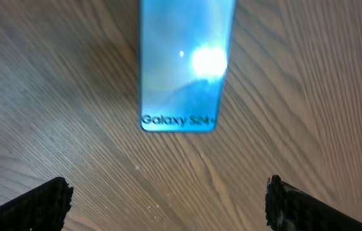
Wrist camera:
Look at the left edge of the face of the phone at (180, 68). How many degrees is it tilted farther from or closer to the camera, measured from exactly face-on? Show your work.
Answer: Normal (right, down, forward): (0.12, 0.41, -0.90)
Result: closer by 7°
